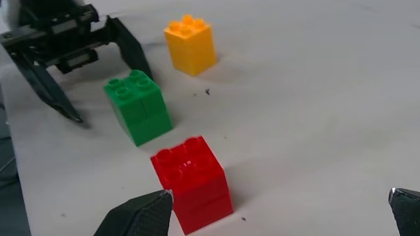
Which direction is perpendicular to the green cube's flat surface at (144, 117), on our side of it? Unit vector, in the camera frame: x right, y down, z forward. (0.48, 0.39, -0.79)
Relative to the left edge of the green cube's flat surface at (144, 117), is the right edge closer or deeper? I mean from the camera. deeper
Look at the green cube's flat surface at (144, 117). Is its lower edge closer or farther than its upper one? farther
